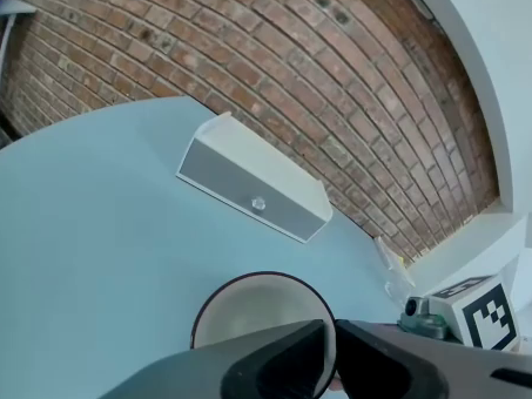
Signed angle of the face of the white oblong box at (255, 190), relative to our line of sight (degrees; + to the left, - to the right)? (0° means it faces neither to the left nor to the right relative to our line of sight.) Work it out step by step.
Normal (right, down, forward): x=-0.06, y=0.52, z=-0.85
Result: 7
